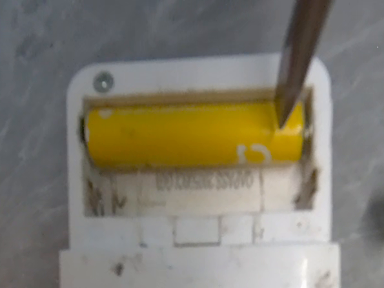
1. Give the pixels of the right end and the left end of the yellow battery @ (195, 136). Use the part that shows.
(304, 137) and (84, 136)
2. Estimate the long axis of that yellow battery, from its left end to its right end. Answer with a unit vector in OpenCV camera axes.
(0.99, 0.00, -0.11)
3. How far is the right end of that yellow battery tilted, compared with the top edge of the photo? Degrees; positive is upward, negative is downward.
0
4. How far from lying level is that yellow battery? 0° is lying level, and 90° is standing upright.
16°
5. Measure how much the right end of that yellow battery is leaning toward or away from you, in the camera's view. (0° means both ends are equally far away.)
Toward by 6°
